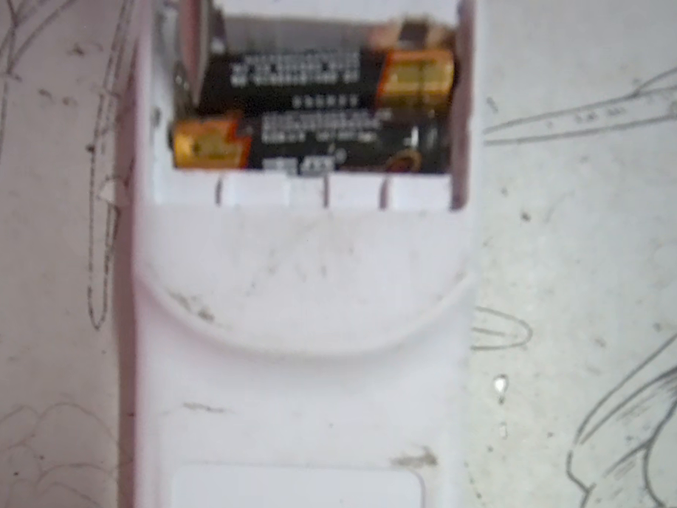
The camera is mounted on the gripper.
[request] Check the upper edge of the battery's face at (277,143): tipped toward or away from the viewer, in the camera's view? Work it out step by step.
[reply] Normal (right, down, forward): [0.04, -0.39, -0.92]
Result: Away from the viewer.
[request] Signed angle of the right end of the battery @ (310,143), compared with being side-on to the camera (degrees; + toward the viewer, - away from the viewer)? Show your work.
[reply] Ends: right (450,140); left (172,146)
Axis, left to right (right, down, forward): [1.00, 0.00, 0.06]
Result: 0
